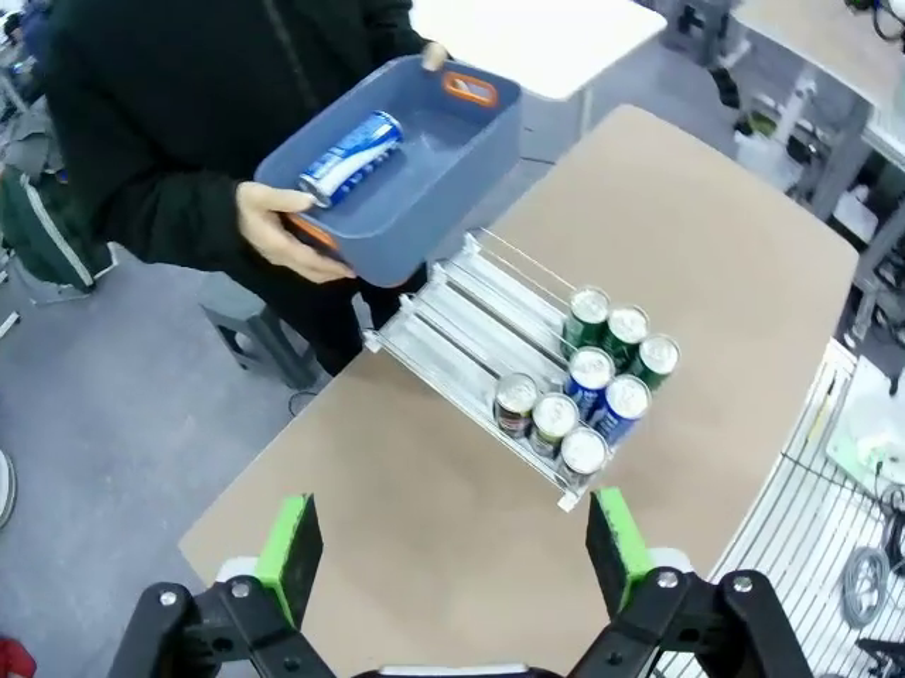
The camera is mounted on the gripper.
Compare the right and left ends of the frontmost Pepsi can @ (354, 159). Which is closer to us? left
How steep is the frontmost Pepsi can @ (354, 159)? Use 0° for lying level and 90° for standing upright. 3 degrees
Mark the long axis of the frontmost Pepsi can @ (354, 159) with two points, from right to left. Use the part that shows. (397, 121) and (311, 198)
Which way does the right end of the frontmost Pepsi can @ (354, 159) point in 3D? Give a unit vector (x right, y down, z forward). (0.63, -0.74, 0.25)
